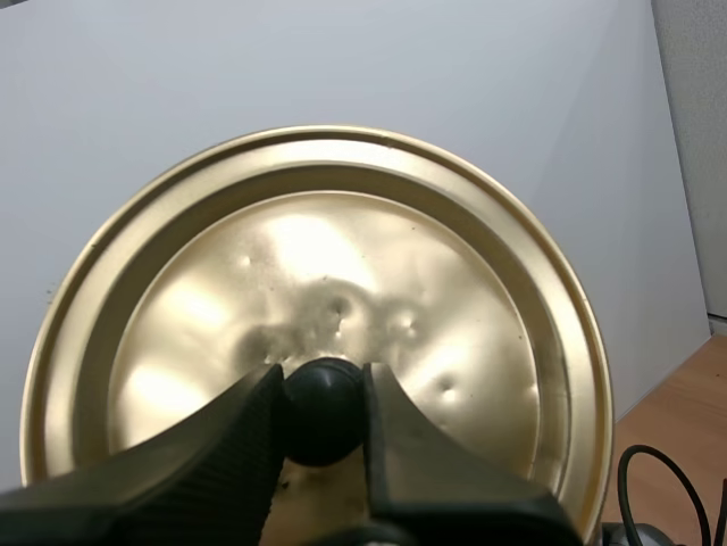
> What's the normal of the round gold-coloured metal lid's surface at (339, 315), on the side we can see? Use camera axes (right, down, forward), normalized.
[0.01, -0.15, -0.99]
